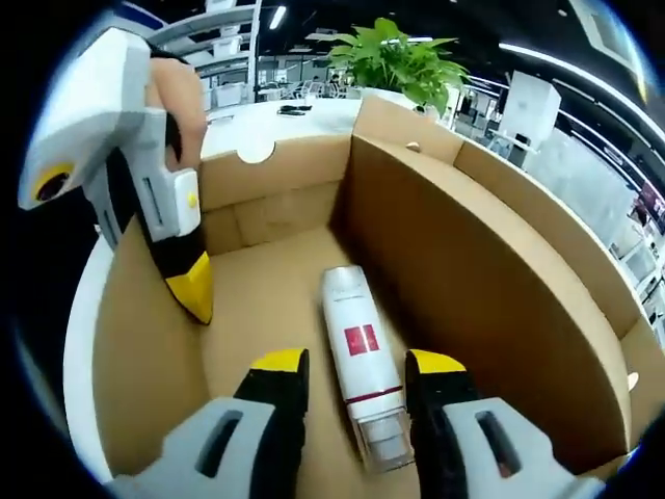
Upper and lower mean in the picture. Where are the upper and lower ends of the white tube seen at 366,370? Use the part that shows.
337,267 and 395,468
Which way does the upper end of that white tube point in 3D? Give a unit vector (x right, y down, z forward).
[-0.20, -0.77, 0.61]
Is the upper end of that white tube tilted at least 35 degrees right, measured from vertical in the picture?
no
